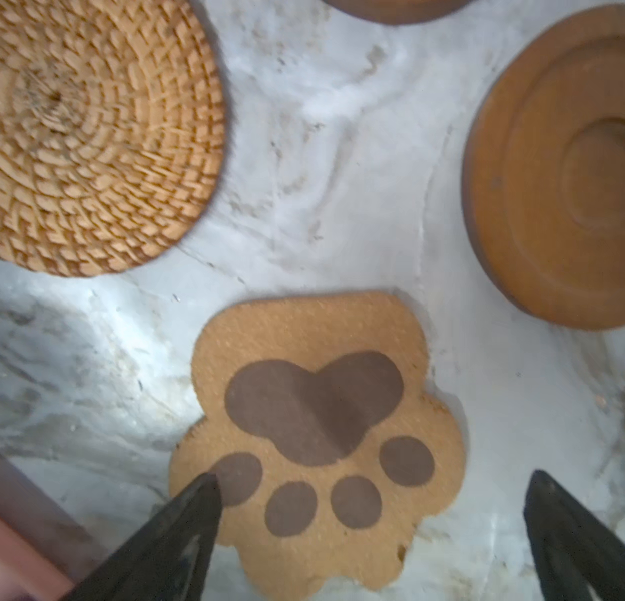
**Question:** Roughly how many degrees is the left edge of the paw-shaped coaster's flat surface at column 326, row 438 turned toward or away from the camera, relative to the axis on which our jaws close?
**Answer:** Toward by 6 deg.

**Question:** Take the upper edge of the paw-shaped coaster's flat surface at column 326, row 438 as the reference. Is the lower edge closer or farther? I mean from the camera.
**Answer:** Farther.

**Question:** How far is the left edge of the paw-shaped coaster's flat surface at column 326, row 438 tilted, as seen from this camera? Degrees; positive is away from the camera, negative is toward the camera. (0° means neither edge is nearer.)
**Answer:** 2

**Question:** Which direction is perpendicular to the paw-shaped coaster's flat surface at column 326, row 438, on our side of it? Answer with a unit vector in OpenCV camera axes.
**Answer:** [-0.08, 0.15, -0.99]

